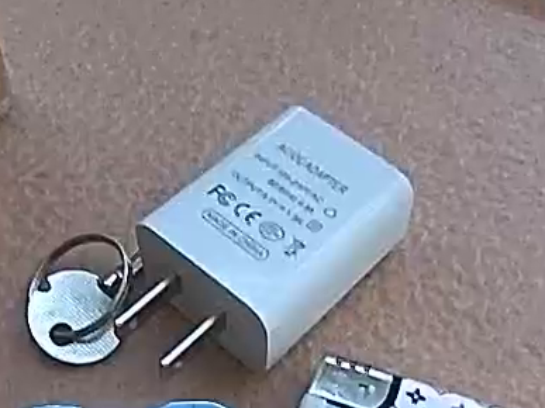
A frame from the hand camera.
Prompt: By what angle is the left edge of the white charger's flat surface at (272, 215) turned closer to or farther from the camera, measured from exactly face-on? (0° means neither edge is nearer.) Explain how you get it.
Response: Normal (right, down, forward): (0.04, -0.63, -0.78)
Result: closer by 3°

